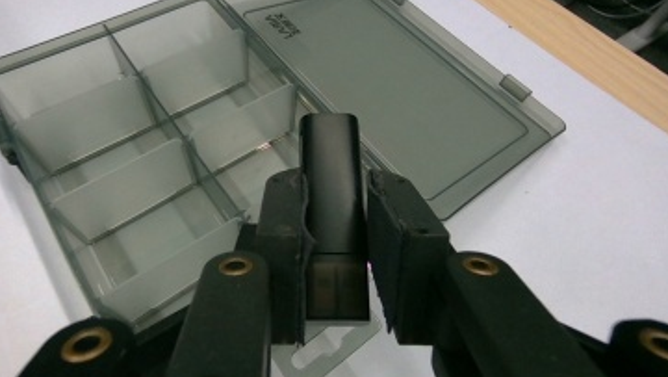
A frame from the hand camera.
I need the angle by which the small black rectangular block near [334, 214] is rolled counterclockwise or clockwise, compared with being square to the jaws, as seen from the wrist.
4 degrees counterclockwise
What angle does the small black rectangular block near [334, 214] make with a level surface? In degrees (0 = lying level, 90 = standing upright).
10 degrees
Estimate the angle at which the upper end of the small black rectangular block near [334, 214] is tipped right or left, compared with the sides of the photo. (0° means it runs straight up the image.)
5 degrees left
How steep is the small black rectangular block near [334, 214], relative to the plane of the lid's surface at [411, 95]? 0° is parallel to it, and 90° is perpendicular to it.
10 degrees
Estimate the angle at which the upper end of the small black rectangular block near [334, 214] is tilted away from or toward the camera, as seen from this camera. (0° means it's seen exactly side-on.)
16 degrees away from the camera
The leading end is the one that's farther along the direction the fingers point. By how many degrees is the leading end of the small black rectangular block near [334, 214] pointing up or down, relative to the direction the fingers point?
51 degrees up
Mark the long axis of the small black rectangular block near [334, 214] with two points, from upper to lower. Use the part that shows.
[326, 112] and [343, 321]
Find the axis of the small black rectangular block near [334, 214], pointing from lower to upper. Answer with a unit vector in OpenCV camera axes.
[-0.07, -0.94, 0.33]
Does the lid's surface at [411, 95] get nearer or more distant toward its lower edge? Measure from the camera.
nearer
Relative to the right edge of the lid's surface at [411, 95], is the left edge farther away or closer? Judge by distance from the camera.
closer
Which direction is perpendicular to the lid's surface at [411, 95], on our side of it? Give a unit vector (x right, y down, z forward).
[0.15, -0.49, -0.86]
